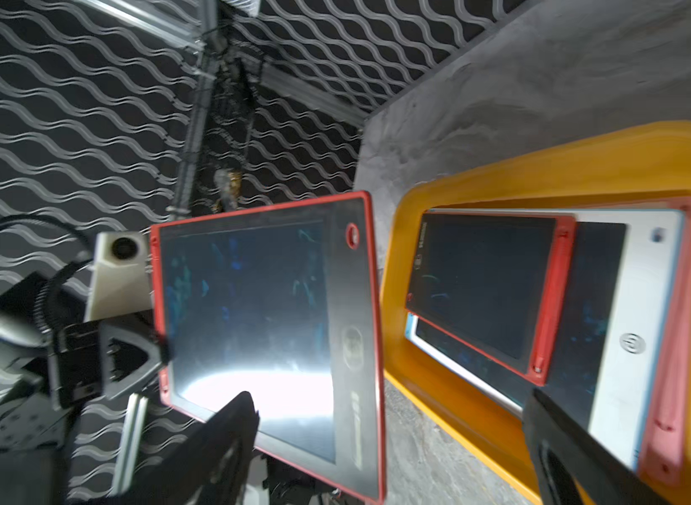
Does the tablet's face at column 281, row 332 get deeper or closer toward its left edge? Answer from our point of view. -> deeper
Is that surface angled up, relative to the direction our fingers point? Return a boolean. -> true
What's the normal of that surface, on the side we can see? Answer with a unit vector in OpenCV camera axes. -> x=-0.63, y=0.06, z=-0.78
